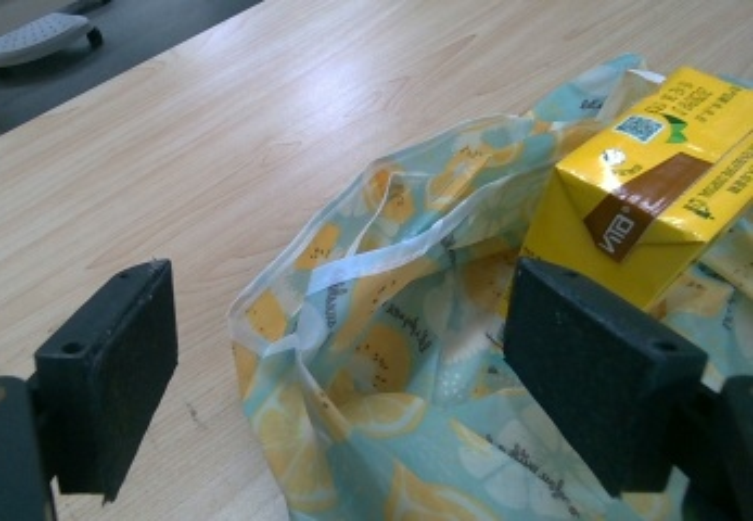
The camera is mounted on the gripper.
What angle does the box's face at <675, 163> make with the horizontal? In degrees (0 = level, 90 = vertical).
2 deg
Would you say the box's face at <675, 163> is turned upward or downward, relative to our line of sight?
up
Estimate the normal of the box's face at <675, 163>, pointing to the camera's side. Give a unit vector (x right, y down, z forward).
[0.00, -0.54, -0.84]
